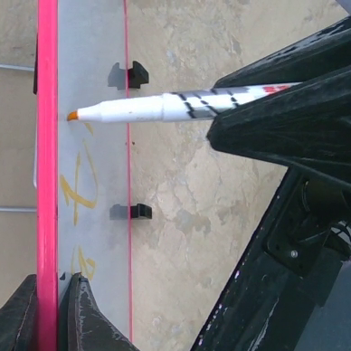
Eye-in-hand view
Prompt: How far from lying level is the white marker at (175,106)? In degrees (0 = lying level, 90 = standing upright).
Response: 29°

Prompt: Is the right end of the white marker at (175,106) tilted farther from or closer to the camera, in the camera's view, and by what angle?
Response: farther by 1°

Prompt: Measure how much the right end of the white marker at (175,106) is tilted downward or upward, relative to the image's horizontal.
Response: up by 7°

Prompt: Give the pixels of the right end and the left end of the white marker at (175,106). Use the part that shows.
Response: (298,90) and (67,119)

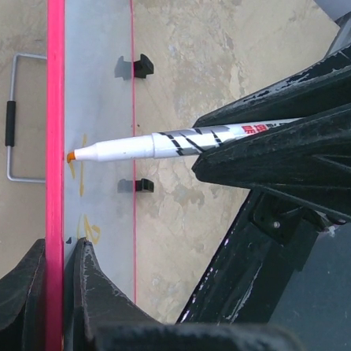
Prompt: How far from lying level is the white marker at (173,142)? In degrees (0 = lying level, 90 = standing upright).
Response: 24°

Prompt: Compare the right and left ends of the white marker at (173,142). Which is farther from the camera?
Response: right

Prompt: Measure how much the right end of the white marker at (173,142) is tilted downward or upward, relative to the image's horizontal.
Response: up by 9°

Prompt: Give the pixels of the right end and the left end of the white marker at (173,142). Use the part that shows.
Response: (299,123) and (67,159)

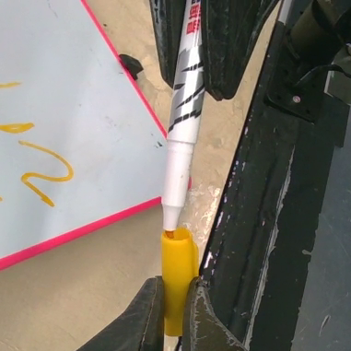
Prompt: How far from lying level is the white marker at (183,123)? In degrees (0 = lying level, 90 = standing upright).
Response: 30°

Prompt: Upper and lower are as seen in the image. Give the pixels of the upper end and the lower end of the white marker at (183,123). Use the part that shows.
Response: (197,0) and (171,231)

